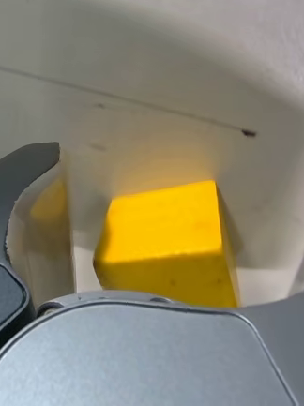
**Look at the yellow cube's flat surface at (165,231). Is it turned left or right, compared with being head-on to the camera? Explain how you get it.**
Normal (right, down, forward): x=-0.25, y=-0.78, z=-0.57
Result: Left

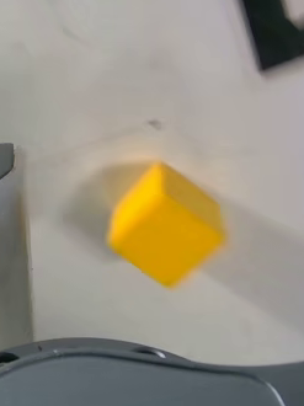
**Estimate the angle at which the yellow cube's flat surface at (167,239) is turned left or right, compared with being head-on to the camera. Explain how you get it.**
Normal (right, down, forward): x=0.00, y=0.43, z=-0.90
Result: 1 degree right

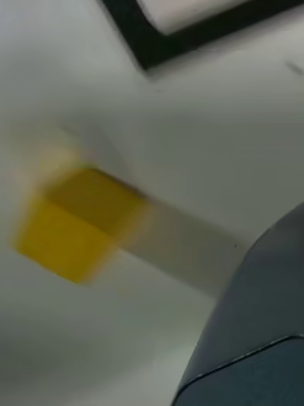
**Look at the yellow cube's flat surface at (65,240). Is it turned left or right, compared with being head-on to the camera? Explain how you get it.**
Normal (right, down, forward): x=-0.35, y=0.38, z=-0.86
Result: Left

